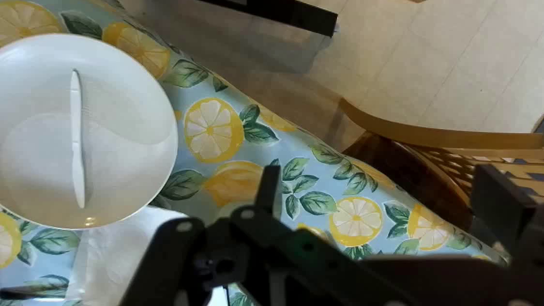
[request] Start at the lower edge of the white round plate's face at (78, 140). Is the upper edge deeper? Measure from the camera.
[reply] no
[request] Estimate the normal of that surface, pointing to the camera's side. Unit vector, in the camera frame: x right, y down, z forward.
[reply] x=0.03, y=0.17, z=-0.98
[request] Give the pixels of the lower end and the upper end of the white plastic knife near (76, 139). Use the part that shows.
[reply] (79, 208) and (74, 69)
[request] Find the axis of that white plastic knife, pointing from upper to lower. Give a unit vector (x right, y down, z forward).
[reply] x=-0.05, y=0.98, z=0.21
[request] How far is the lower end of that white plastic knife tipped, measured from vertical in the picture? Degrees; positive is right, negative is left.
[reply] 2
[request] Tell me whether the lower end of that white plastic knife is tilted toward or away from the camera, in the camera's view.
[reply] away
